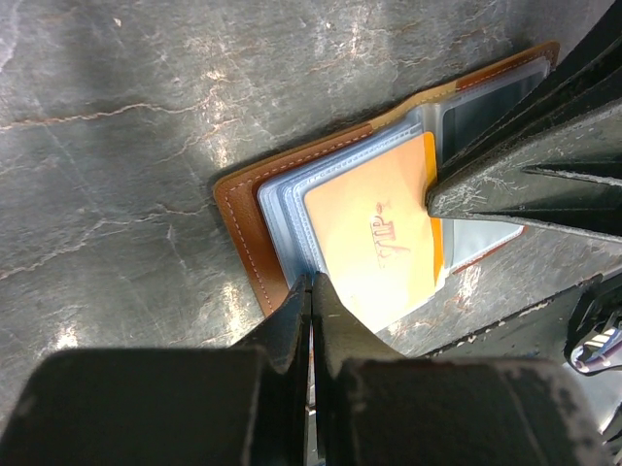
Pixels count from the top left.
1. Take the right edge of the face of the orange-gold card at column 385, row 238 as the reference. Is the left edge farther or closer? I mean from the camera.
Closer
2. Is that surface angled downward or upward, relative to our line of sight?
Downward
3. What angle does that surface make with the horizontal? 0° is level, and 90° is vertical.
6 degrees
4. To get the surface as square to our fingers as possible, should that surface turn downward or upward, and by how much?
Turn it downward by 23 degrees
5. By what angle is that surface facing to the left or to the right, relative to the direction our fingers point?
To the right by 27 degrees
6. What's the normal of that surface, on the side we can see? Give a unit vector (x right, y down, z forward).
[0.41, 0.40, -0.82]
